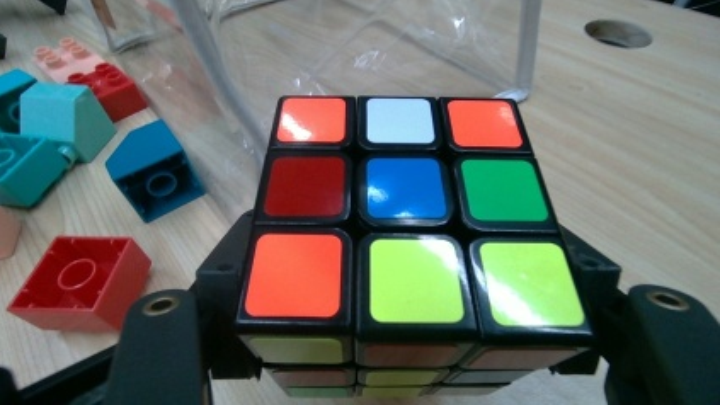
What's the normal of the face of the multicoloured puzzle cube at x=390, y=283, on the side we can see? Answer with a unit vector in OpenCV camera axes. x=-0.01, y=-0.58, z=-0.81
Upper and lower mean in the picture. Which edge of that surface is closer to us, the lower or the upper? lower
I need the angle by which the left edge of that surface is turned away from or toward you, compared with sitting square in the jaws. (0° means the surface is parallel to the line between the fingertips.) away by 1°
